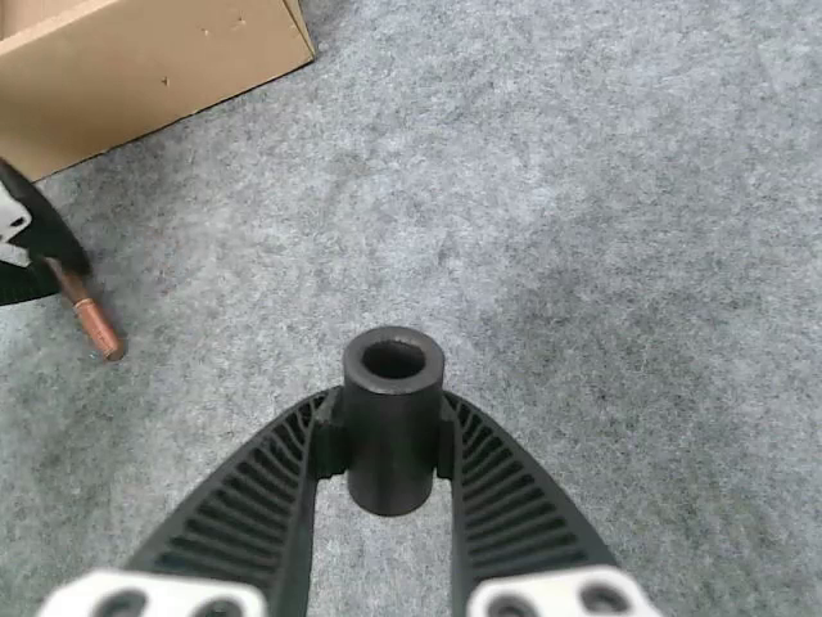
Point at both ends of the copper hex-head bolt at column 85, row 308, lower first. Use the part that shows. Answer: column 118, row 359 and column 51, row 255
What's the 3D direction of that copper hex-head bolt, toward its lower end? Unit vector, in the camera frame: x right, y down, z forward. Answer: (0.61, 0.77, -0.20)
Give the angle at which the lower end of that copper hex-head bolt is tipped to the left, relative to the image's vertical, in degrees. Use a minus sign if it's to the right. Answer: -33
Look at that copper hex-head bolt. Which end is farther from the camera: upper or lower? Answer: the upper end
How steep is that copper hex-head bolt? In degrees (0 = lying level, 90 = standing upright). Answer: 11 degrees
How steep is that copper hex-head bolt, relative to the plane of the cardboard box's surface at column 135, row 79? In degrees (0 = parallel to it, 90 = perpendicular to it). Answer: 69 degrees
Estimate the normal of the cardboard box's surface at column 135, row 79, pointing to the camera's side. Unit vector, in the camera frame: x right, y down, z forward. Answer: (0.31, 0.88, -0.37)
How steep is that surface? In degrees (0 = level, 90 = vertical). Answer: 90 degrees
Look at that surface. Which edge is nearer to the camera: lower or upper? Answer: the upper edge
